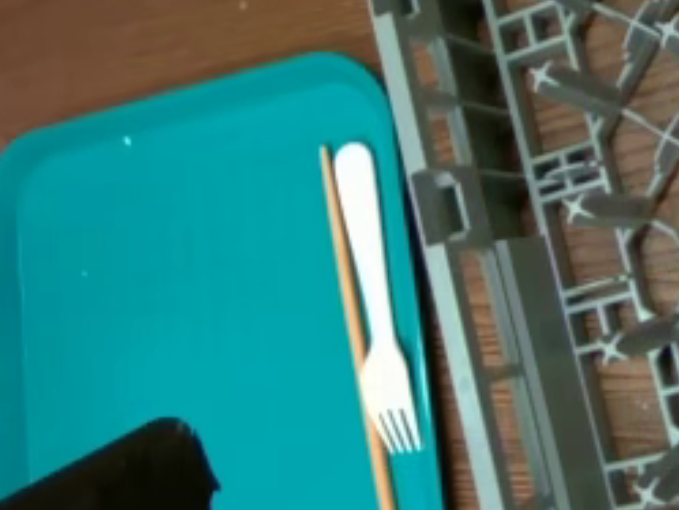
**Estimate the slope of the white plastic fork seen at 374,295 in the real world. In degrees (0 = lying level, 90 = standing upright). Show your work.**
Ends: upper 352,142; lower 398,454
Axis, lower to upper (right, down, forward): [-0.15, -0.98, 0.12]
Up: [-0.61, -0.01, -0.79]
Result: 0 degrees

